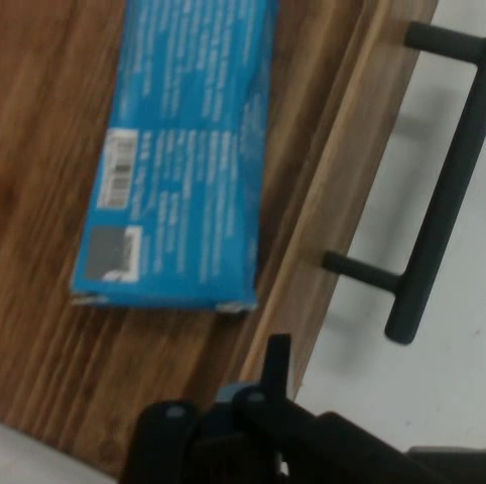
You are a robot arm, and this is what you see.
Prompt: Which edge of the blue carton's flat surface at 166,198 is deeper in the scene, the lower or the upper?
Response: The upper edge

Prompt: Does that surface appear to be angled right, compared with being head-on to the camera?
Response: Nope

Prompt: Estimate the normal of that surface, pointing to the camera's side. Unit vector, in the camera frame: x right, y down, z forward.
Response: (-0.24, -0.12, -0.96)

